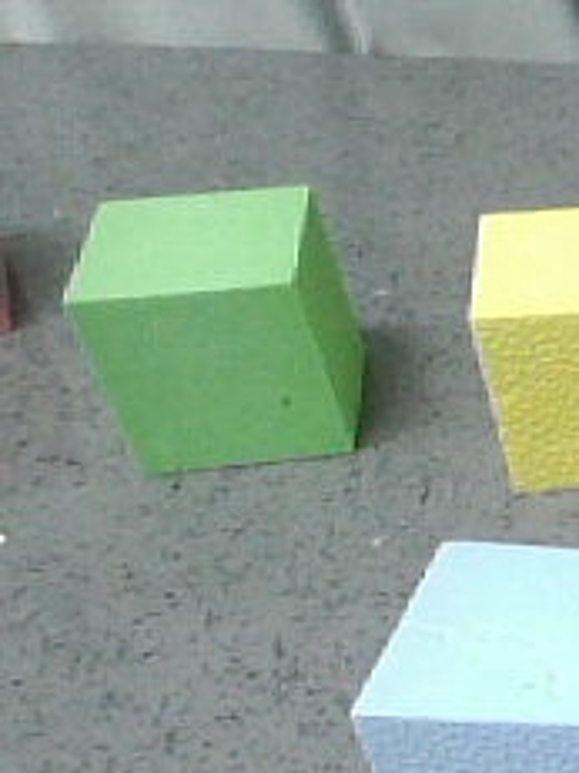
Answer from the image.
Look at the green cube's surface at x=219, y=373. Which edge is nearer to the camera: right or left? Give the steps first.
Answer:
Normal (right, down, forward): x=-0.11, y=0.55, z=-0.83
Result: the right edge
